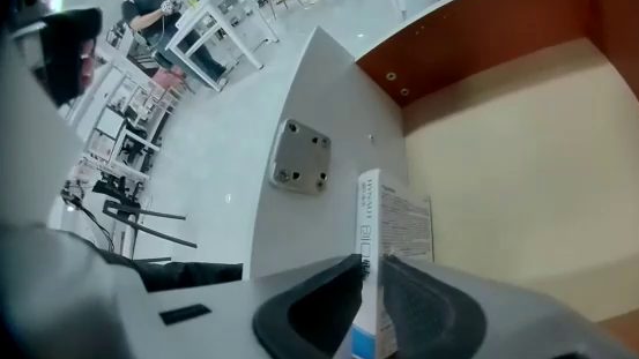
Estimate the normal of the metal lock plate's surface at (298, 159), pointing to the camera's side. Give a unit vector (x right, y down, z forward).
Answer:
[0.58, -0.16, -0.80]
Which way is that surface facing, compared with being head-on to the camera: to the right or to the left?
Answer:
Right
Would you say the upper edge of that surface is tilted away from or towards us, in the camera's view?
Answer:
Away
